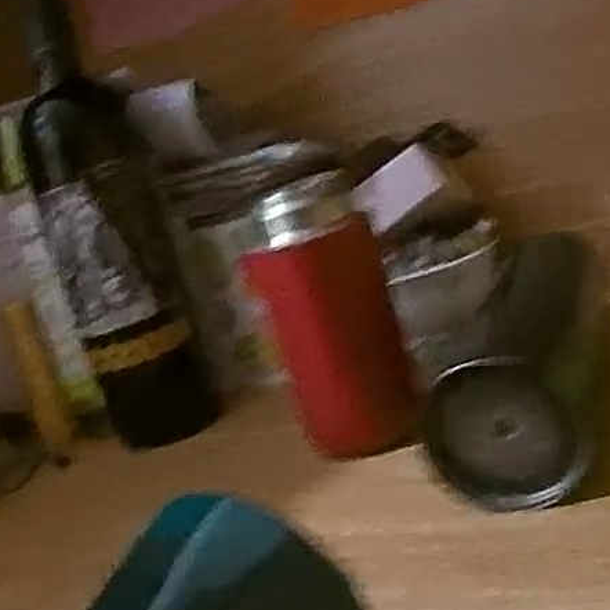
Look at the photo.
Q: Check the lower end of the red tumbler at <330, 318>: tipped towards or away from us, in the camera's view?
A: away
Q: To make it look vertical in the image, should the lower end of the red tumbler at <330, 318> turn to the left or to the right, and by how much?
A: turn it 18° left
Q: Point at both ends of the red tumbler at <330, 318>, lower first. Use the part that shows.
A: <374, 455> and <287, 181>
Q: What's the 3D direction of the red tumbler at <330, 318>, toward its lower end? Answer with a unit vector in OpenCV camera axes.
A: x=0.31, y=0.93, z=0.19
